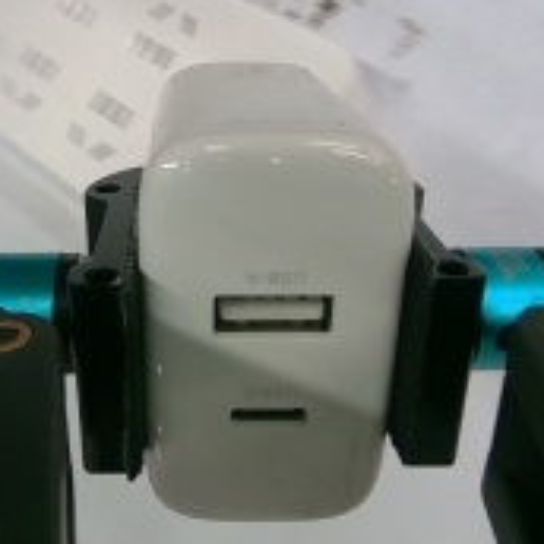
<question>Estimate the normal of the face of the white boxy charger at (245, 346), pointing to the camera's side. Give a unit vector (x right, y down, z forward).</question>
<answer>(0.12, 0.39, -0.91)</answer>
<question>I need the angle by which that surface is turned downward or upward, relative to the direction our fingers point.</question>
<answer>1 deg down.</answer>
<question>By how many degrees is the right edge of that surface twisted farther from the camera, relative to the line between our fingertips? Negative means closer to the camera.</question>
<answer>-1</answer>
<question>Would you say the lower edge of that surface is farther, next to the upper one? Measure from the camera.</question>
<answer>Yes.</answer>
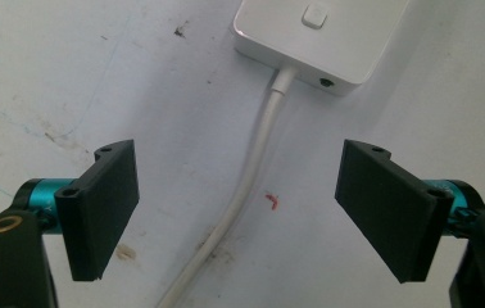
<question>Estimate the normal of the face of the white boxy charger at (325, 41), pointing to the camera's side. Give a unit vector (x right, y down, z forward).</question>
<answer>(-0.02, -0.03, -1.00)</answer>
